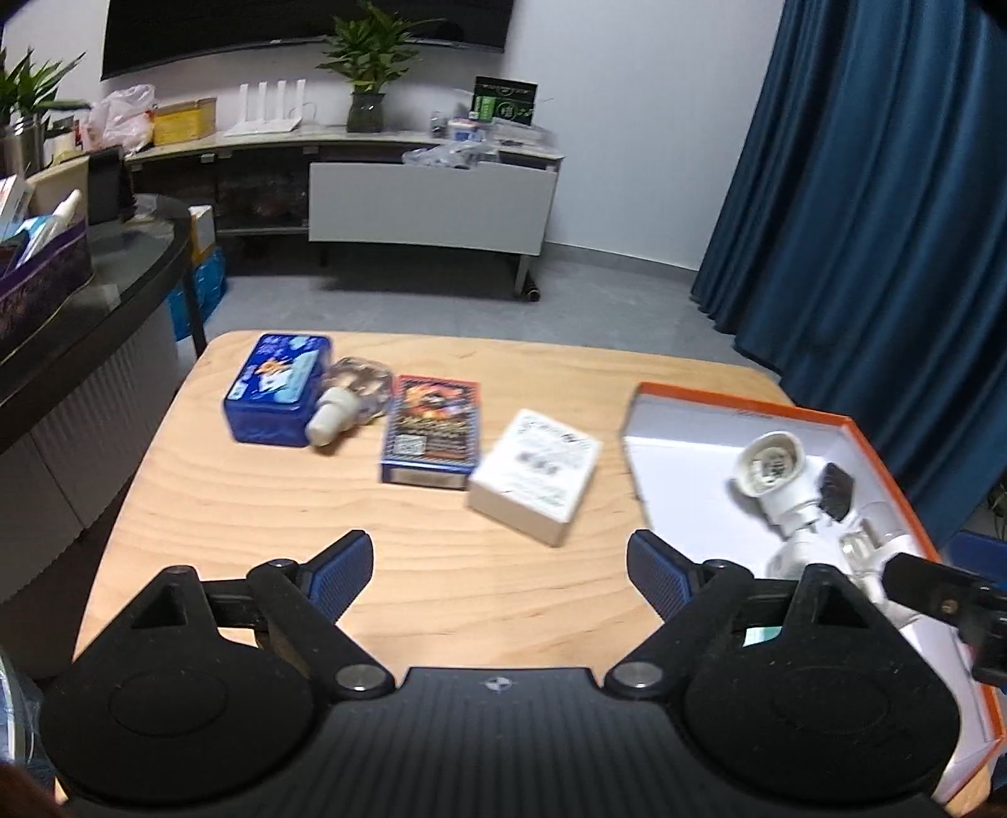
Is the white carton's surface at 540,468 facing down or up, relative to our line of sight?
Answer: Up
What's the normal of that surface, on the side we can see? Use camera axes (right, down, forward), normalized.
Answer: [0.18, -0.76, -0.62]
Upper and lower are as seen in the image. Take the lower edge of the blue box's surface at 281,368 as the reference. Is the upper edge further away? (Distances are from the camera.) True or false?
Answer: True
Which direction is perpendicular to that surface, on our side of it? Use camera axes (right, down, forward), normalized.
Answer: [0.17, -0.77, -0.62]
